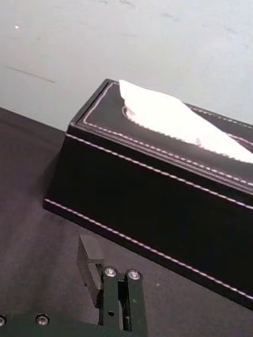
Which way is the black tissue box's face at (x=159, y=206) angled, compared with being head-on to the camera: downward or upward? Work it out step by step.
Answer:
Normal (right, down, forward): x=-0.18, y=0.52, z=-0.84
Result: Down
